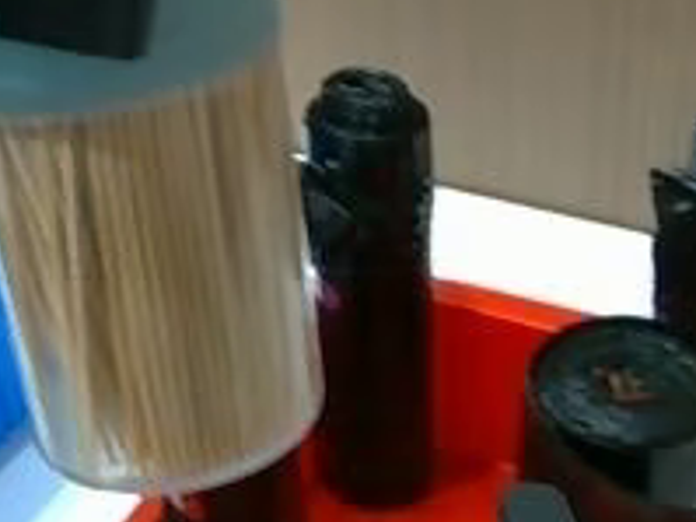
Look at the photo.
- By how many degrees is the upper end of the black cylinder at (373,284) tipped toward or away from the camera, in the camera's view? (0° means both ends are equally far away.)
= Toward the camera by 36°
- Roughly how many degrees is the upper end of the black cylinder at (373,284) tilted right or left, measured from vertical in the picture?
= Left by 2°
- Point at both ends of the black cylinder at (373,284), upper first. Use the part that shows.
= (367,70) and (379,506)
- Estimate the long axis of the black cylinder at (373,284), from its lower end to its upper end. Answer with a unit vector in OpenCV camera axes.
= (-0.03, -0.82, -0.57)
